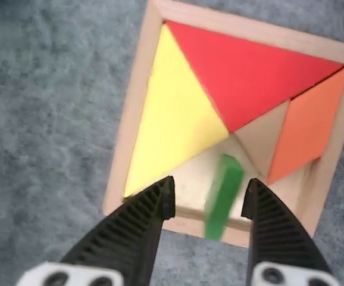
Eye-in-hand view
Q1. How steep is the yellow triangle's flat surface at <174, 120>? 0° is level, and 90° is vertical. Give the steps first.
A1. Normal (right, down, forward): [-0.12, 0.14, -0.98]
Up: [-0.11, 0.10, -0.99]
Result: 2°.

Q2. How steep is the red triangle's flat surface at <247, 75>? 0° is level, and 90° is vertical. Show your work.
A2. Normal (right, down, forward): [-0.13, 0.09, -0.99]
Up: [-0.11, 0.10, -0.99]
Result: 1°.

